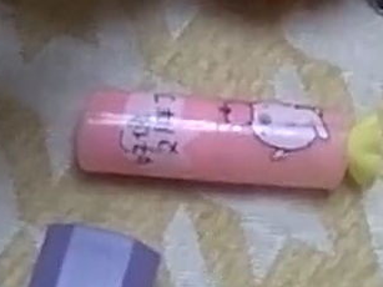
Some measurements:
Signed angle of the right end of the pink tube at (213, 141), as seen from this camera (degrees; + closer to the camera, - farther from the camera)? -3
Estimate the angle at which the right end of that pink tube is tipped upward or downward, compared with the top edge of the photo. 4 degrees downward.
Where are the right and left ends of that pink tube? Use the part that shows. (350, 151) and (75, 132)
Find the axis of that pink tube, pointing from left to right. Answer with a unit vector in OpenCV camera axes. x=1.00, y=0.07, z=0.02
